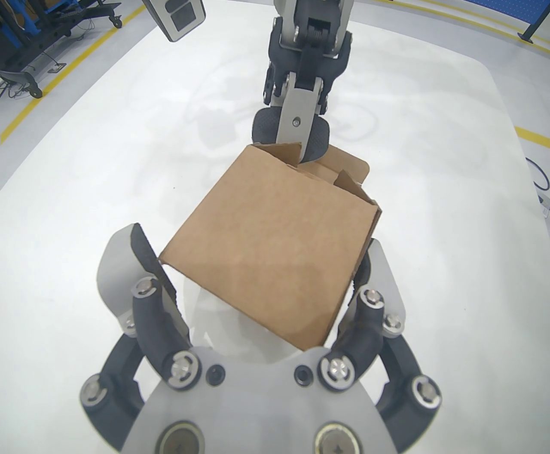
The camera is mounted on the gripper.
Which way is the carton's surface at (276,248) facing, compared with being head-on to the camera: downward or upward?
up
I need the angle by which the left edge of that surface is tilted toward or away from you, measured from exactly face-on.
7 deg toward
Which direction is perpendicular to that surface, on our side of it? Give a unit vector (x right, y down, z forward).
(0.11, -0.39, -0.91)
